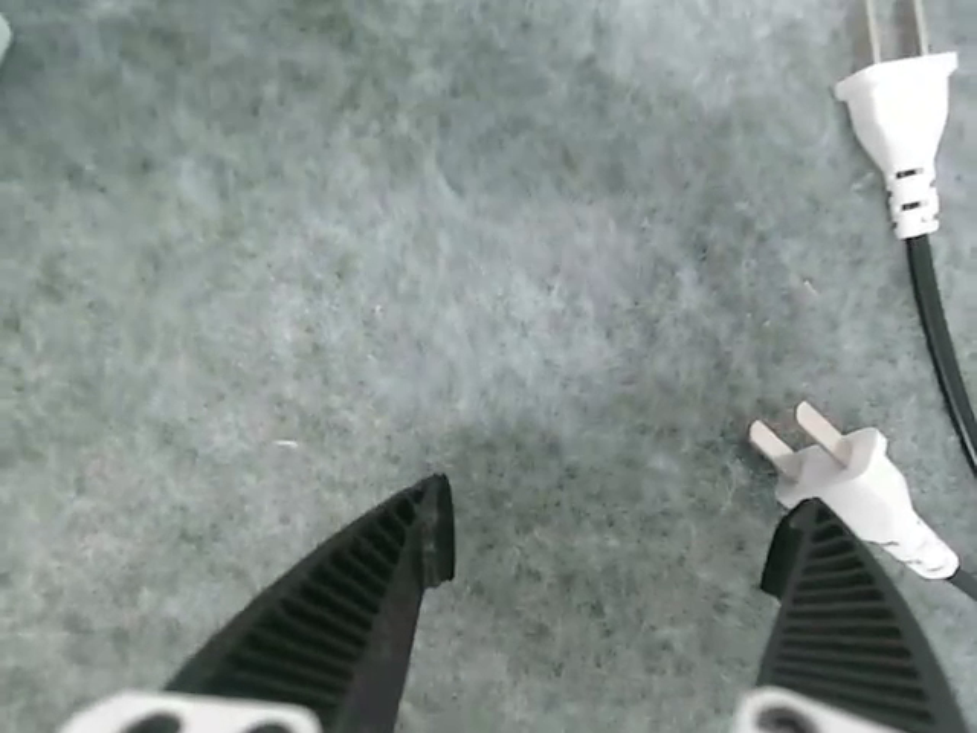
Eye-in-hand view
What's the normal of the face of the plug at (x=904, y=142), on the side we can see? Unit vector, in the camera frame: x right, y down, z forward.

x=-0.33, y=0.28, z=-0.90

